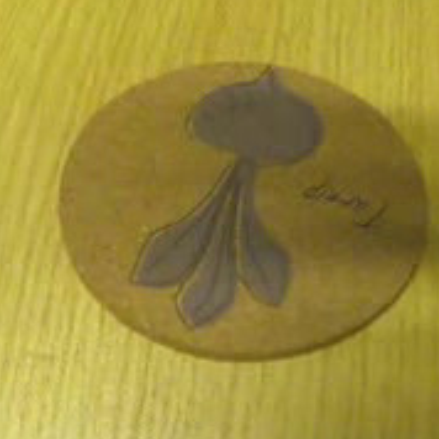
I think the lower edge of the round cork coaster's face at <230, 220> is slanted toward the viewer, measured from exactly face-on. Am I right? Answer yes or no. Yes
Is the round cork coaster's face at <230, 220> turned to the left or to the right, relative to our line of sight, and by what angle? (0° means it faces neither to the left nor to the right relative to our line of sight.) To the right by 3 degrees
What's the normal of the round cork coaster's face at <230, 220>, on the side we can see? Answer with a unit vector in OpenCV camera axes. [0.04, -0.49, -0.87]
